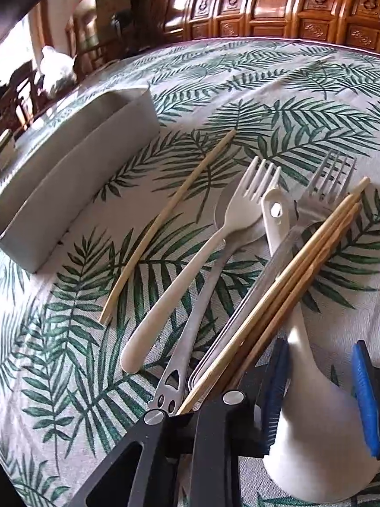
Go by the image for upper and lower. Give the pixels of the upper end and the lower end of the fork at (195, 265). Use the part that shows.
(280, 168) and (125, 371)
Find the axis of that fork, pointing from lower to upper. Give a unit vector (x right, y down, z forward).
x=0.62, y=-0.74, z=0.26
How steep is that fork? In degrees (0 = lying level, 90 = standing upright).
1 deg
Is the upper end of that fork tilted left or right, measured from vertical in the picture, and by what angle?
right by 37 deg
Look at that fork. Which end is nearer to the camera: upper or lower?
the lower end
